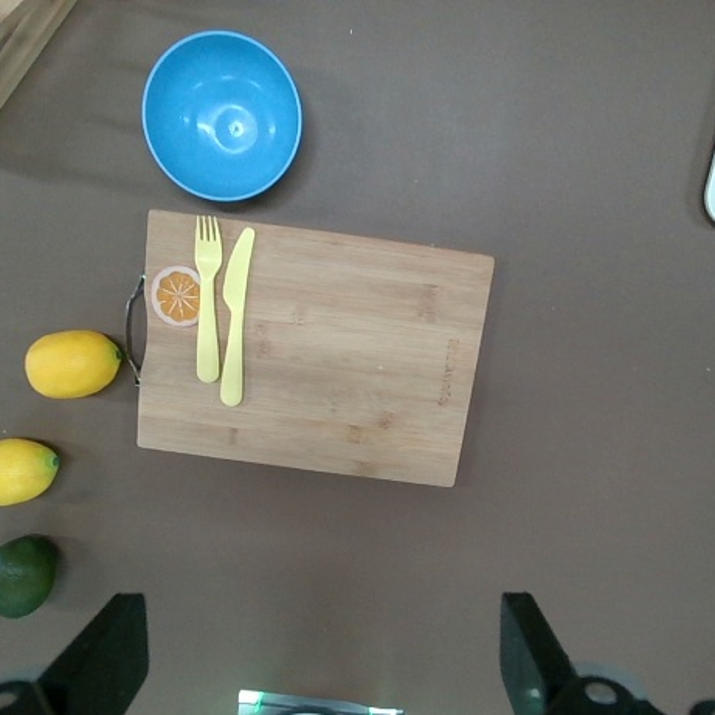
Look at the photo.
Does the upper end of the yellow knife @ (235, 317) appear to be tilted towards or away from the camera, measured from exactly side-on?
towards the camera

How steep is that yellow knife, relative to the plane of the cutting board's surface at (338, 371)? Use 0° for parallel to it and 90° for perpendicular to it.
0°

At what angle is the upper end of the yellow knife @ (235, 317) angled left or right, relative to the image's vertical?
2° right

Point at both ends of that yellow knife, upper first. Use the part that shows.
(239, 227) and (231, 405)

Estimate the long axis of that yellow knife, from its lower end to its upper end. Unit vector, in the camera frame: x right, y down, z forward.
(0.09, -0.98, -0.19)

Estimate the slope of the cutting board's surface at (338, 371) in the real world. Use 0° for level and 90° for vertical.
0°

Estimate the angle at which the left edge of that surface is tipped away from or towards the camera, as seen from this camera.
2° away from the camera

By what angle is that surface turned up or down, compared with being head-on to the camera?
13° down

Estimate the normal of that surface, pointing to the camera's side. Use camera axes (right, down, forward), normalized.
(-0.01, 0.20, -0.98)

